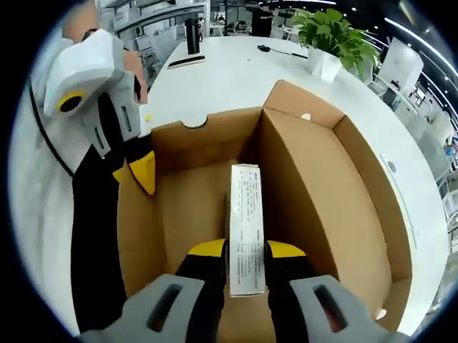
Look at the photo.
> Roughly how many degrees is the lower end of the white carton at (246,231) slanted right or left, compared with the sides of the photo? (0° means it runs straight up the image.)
0 degrees
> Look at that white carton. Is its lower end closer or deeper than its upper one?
closer
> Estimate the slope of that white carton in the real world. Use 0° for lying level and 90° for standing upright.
3 degrees
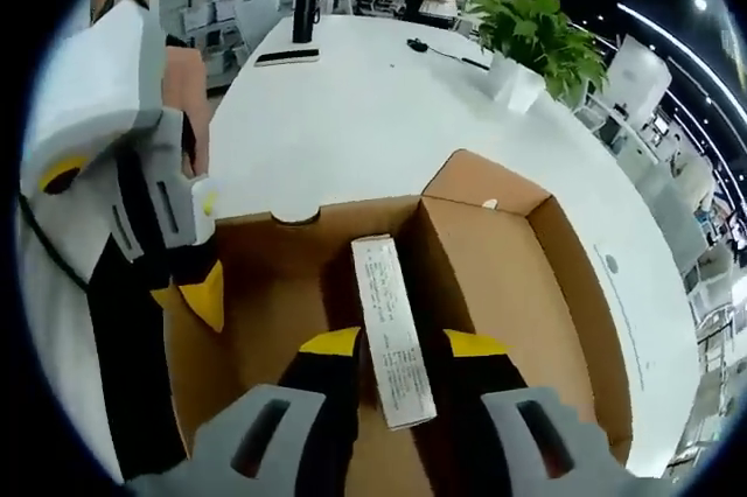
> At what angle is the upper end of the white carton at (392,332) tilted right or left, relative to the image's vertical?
13 degrees left
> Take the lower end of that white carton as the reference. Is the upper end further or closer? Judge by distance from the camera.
further
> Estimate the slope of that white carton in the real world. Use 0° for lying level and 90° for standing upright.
1 degree
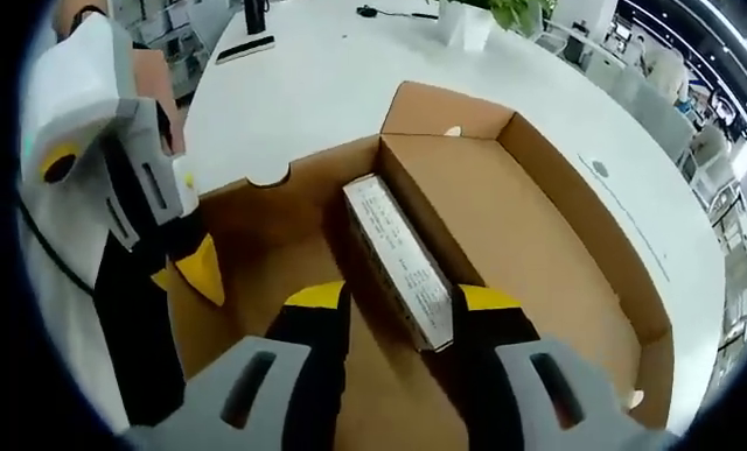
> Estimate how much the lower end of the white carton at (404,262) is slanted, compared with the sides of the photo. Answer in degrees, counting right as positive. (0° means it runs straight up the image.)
28
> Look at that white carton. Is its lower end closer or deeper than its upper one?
closer
